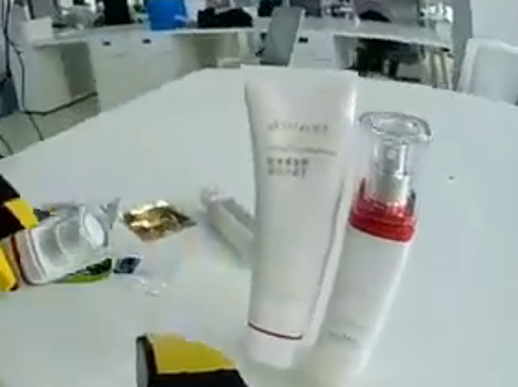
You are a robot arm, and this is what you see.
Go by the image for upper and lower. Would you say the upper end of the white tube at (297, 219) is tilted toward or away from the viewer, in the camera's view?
toward
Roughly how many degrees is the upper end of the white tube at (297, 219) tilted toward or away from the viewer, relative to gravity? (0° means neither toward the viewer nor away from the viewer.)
away by 4°
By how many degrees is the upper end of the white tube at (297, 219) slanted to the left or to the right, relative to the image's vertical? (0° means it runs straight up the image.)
right by 5°
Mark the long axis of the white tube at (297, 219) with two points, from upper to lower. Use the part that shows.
(296, 70) and (272, 366)
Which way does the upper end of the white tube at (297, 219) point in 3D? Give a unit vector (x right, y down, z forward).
[0.00, -0.92, -0.40]
